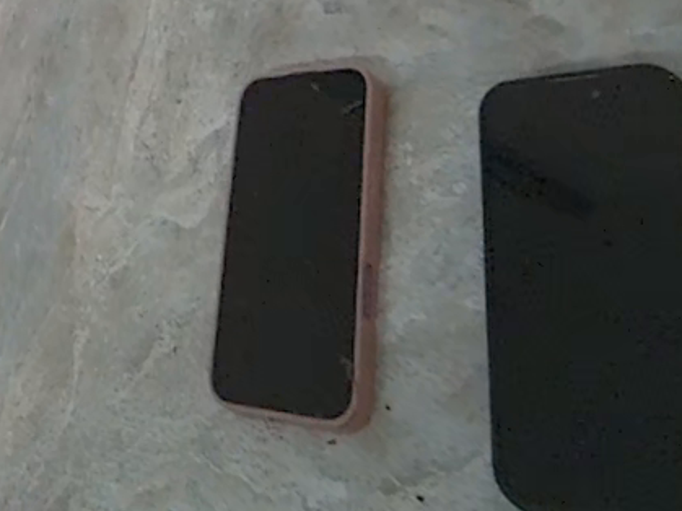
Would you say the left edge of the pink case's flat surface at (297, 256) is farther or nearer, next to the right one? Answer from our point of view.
Farther.

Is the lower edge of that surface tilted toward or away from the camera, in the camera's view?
Toward.

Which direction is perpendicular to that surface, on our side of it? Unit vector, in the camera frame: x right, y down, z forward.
x=-0.55, y=-0.32, z=-0.77

